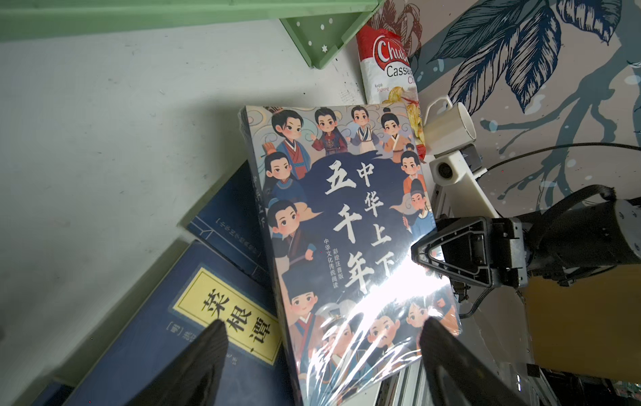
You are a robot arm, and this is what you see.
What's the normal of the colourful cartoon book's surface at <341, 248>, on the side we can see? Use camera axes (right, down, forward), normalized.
(0.38, -0.16, -0.91)
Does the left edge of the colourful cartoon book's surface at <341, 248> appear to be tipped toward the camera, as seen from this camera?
Yes.
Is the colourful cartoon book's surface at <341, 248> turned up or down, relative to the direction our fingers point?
Up.
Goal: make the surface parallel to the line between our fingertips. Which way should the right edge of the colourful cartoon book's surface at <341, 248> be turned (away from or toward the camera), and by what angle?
Turn it 22° toward the camera.
